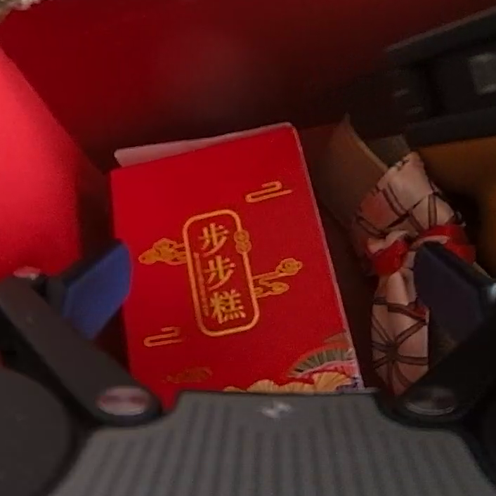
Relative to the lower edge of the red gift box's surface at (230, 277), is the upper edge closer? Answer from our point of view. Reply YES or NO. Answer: NO
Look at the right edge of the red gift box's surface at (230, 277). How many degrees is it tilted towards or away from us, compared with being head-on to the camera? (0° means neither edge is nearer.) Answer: Towards by 10°
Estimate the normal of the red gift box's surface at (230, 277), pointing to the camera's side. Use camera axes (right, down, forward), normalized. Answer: [-0.14, -0.28, -0.95]
